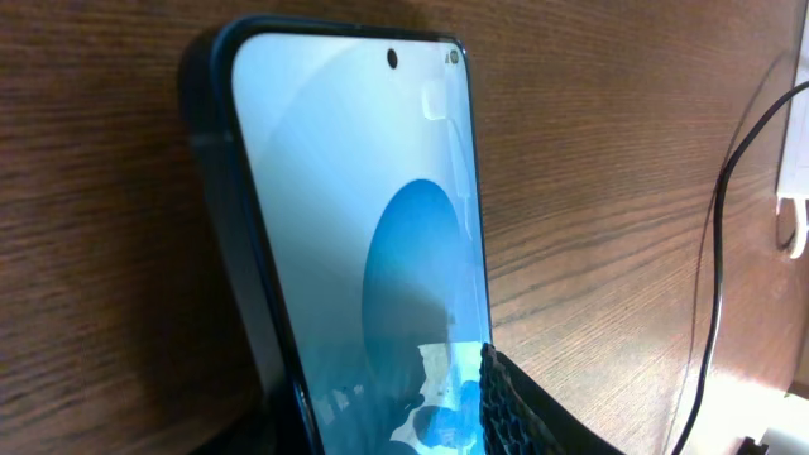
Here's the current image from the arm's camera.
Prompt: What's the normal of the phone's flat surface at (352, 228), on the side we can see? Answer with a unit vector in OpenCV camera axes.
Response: [0.74, 0.04, -0.67]

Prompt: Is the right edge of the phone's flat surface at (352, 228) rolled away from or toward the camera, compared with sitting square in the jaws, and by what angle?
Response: away by 48 degrees

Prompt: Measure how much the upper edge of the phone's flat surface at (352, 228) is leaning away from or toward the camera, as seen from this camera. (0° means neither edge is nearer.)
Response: toward by 3 degrees

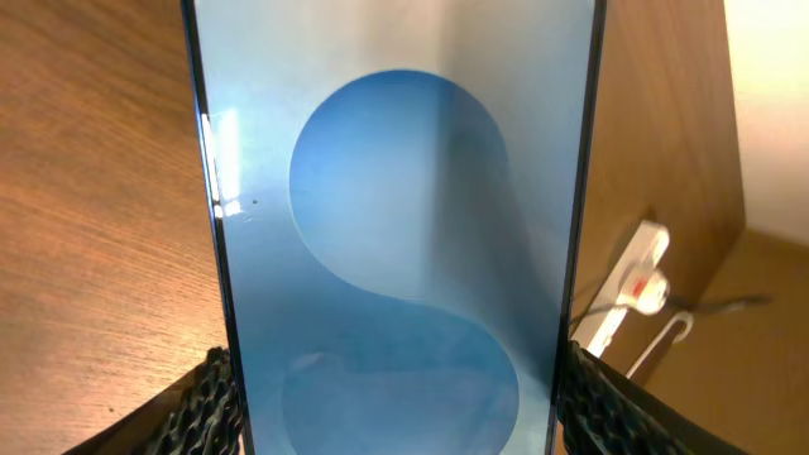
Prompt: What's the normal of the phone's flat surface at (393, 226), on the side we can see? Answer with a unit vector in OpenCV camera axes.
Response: [0.10, 0.28, -0.96]

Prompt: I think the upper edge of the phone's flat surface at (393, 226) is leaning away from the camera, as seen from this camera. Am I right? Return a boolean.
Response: false

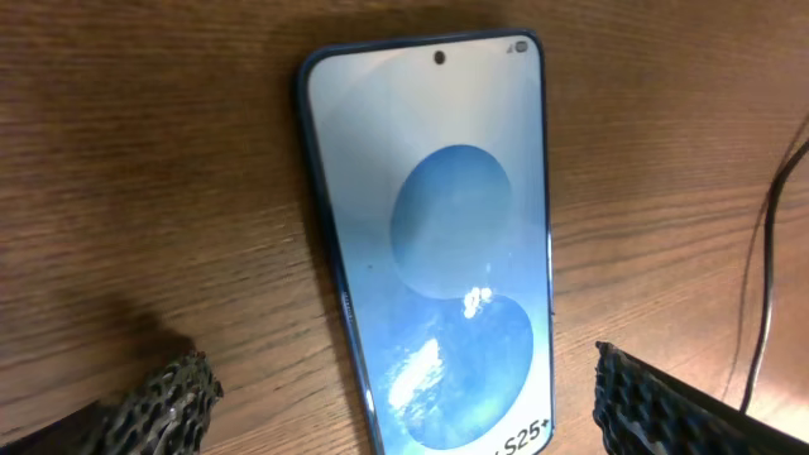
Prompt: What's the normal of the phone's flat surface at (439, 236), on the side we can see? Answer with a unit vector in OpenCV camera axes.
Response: [0.49, 0.21, -0.85]

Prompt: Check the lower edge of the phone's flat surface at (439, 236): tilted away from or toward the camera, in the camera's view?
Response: away

